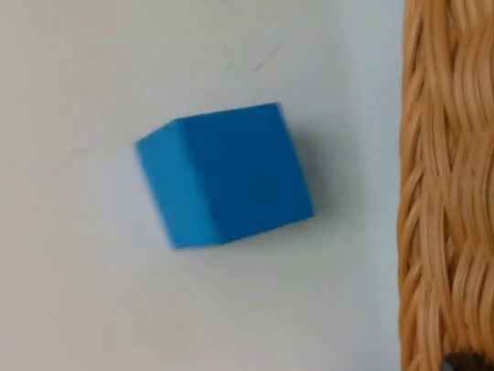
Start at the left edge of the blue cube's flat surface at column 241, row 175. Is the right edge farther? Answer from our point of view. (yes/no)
Yes

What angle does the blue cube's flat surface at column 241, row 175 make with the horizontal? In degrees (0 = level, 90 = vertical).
1°

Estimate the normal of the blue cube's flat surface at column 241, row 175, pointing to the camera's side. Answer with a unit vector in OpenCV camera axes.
x=0.48, y=-0.17, z=-0.86

